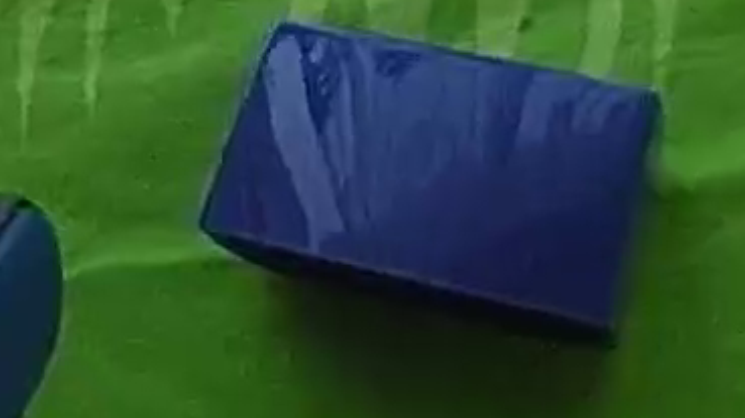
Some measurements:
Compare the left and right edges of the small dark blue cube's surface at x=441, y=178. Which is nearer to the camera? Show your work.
Normal (right, down, forward): (-0.19, -0.25, -0.95)
Result: the right edge

